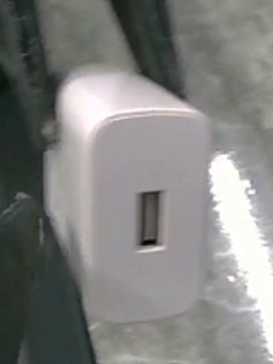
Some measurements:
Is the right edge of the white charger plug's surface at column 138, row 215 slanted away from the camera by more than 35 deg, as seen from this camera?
no
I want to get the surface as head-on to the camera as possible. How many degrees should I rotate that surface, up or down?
turn it 26 deg up
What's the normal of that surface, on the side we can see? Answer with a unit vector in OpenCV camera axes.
(0.21, 0.39, -0.90)
